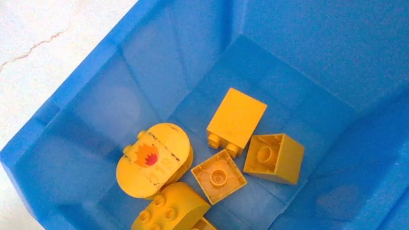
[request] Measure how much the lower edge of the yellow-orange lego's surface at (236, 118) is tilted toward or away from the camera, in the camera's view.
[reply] 17° toward.
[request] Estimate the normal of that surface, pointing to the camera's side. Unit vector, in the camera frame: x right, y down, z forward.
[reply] x=-0.06, y=-0.31, z=-0.95
